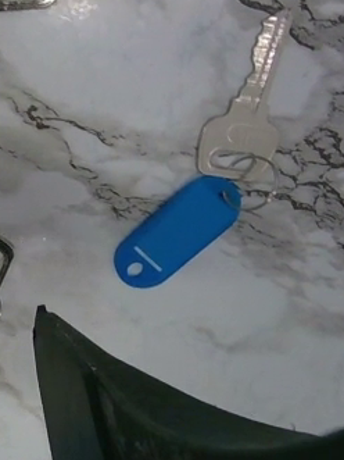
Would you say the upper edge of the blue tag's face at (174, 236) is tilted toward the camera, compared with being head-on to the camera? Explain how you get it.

Normal (right, down, forward): [0.25, 0.36, -0.90]
Result: yes

